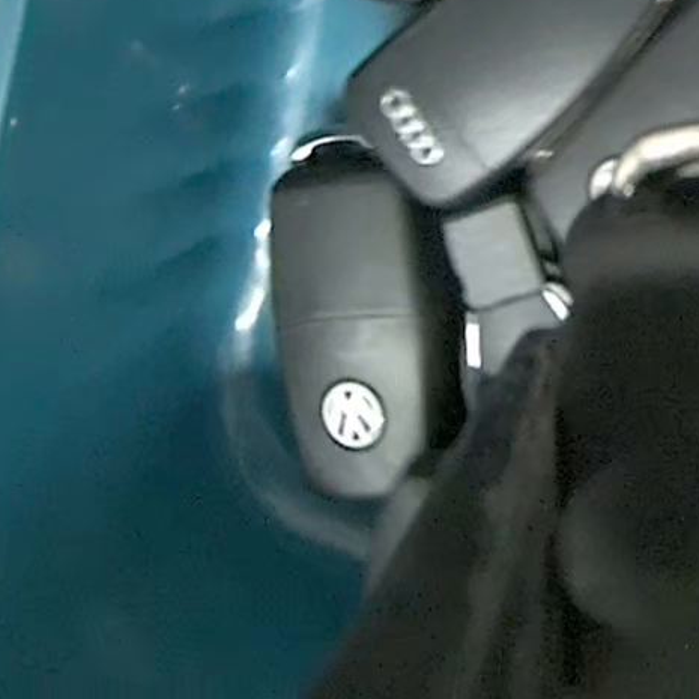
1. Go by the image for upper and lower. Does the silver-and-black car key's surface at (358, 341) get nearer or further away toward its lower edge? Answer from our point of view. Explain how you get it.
Normal (right, down, forward): x=-0.39, y=0.40, z=-0.83
Result: Further away
